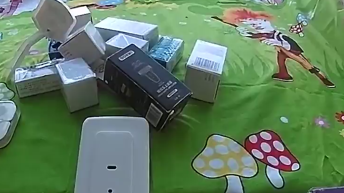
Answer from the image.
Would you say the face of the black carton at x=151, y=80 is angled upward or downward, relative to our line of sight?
Up
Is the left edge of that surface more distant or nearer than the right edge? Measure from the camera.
Nearer
